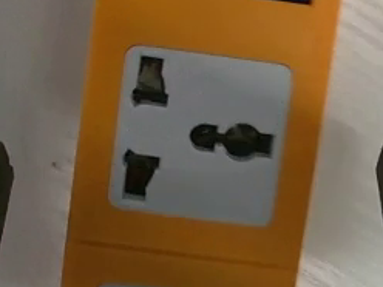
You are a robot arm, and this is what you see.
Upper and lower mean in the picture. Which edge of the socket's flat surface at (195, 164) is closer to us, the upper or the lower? upper
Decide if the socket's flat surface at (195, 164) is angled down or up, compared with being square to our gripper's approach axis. up
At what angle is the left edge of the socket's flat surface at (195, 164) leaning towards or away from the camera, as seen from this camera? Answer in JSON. {"direction": "towards", "degrees": 1}
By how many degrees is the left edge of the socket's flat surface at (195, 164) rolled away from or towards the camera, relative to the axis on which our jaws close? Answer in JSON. {"direction": "towards", "degrees": 1}
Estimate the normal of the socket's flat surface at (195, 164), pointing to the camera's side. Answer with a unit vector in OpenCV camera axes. (0.01, 0.21, -0.98)
